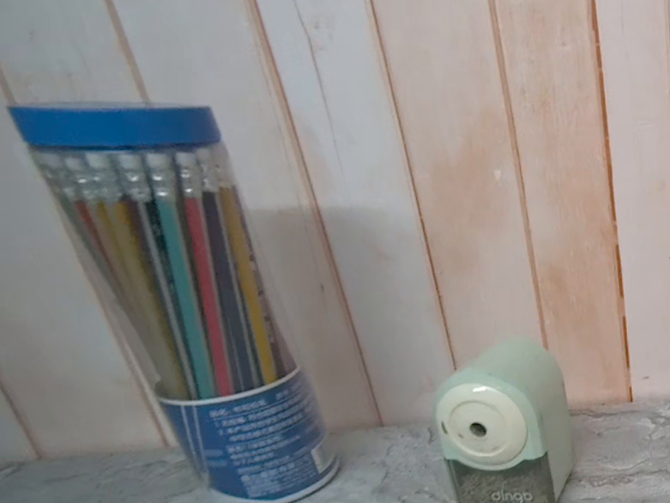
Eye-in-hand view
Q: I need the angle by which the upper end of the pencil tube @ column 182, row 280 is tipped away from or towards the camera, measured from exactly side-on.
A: 18 degrees towards
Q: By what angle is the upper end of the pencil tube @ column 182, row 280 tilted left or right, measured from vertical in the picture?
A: 13 degrees left
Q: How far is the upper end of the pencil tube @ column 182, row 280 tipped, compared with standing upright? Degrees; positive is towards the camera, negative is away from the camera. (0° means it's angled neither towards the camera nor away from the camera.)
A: 7
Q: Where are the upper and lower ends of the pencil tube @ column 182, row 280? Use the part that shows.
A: column 153, row 152 and column 209, row 398
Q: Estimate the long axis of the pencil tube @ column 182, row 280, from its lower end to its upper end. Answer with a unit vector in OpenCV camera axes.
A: x=-0.03, y=-0.96, z=-0.27
